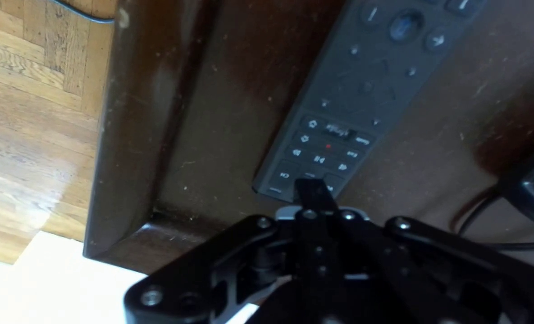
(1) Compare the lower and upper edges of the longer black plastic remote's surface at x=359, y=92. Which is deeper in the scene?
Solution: Lower.
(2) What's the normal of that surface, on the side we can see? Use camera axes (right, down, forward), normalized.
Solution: x=-0.01, y=0.63, z=-0.78
